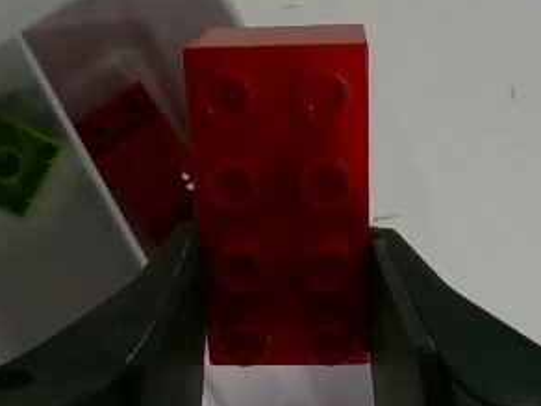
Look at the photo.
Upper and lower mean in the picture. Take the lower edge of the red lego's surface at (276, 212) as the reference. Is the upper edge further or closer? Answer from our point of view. closer
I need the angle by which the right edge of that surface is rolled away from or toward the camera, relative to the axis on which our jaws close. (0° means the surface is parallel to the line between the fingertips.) toward by 1°
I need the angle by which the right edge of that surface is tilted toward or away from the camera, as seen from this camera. toward by 3°
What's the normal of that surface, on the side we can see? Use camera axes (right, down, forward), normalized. (-0.05, 0.35, -0.94)
